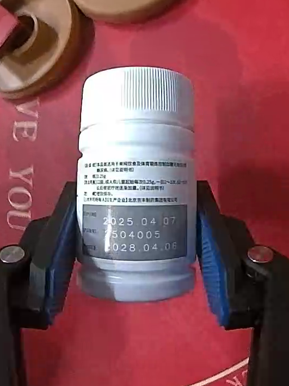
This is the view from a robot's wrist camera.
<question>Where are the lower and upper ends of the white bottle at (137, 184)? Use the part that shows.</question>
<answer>(138, 301) and (136, 67)</answer>
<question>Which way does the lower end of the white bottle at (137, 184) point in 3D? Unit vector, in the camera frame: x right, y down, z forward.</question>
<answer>x=0.01, y=1.00, z=-0.04</answer>
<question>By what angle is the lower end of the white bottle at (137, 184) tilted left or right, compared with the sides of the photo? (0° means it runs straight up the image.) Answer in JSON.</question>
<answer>{"direction": "none", "degrees": 0}</answer>
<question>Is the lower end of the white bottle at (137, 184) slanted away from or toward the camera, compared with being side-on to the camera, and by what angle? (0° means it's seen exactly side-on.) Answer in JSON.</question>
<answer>{"direction": "toward", "degrees": 4}</answer>
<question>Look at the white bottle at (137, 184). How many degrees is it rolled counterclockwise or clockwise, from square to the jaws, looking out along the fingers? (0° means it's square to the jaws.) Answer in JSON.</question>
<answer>{"direction": "counterclockwise", "degrees": 1}</answer>
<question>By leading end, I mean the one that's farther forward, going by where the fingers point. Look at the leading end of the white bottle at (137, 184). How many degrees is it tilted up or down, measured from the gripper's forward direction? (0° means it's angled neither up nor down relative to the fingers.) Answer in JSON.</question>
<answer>{"direction": "up", "degrees": 58}</answer>
